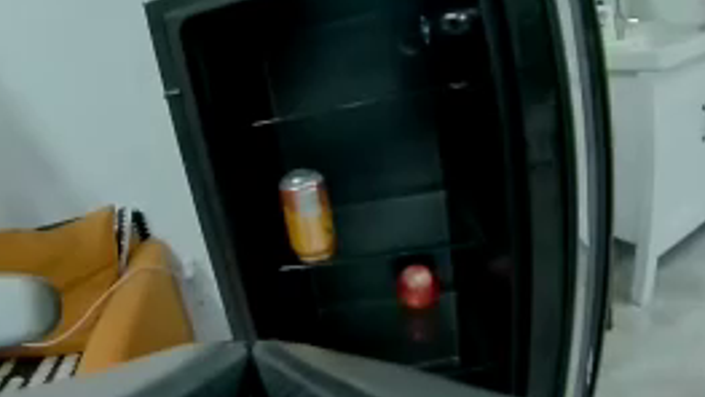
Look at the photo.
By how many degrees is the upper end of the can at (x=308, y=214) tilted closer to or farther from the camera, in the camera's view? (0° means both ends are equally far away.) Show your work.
Ends: upper (x=298, y=169); lower (x=317, y=261)
Axis, lower to upper (right, down, forward): (-0.17, -0.94, -0.29)
Result: 18 deg closer to the camera
